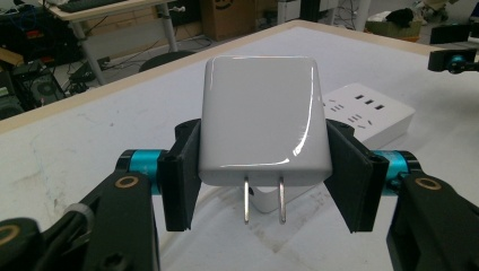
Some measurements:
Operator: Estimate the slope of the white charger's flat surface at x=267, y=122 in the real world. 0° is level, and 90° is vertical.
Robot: 26 degrees.
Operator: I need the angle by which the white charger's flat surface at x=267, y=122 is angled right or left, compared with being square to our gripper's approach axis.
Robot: Left by 1 degree.
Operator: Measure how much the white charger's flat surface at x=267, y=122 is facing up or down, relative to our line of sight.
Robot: Up by 28 degrees.
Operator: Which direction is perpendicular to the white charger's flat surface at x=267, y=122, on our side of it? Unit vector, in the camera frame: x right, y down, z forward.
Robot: [-0.02, -0.42, -0.91]
